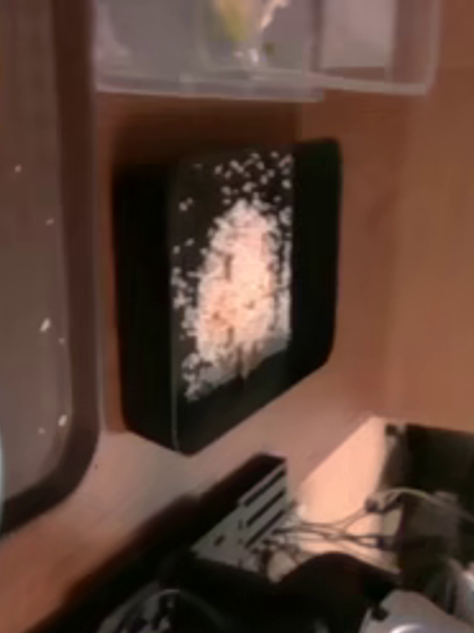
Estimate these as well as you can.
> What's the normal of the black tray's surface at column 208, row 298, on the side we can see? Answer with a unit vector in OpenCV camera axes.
x=0.88, y=0.10, z=-0.46
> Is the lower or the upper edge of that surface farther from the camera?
The lower edge
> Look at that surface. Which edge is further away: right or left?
The right edge
